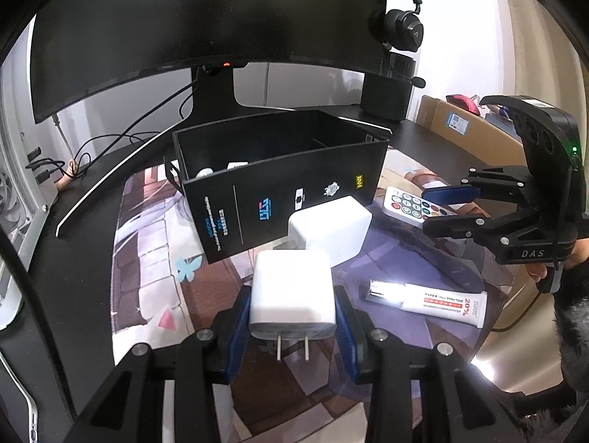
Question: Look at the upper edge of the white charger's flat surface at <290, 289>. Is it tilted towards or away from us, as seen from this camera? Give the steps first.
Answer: Normal (right, down, forward): [0.01, -0.71, -0.71]
Result: Away.

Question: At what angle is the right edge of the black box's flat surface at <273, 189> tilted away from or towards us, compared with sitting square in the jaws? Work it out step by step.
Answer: Normal (right, down, forward): [0.51, 0.57, -0.65]
Line between the fingertips: [1.00, 0.01, 0.02]
Result: 30 degrees away.

